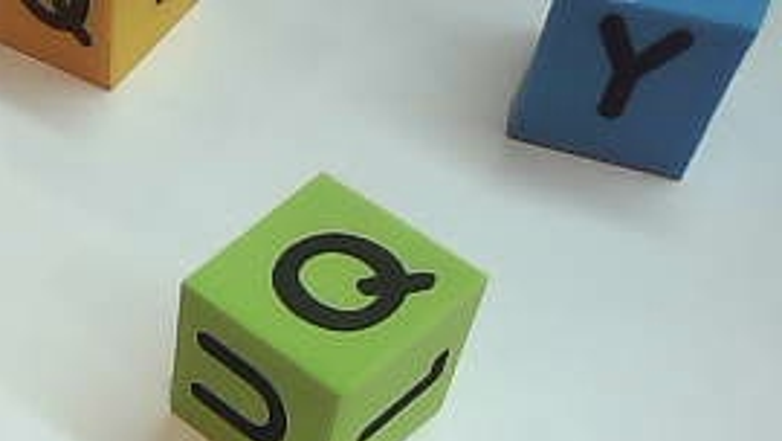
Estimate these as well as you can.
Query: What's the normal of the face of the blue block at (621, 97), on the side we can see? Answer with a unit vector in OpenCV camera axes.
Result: [-0.30, 0.64, -0.71]
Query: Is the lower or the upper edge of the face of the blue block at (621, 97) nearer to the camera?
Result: the upper edge
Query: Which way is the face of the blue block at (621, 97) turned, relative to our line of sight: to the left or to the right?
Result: to the left
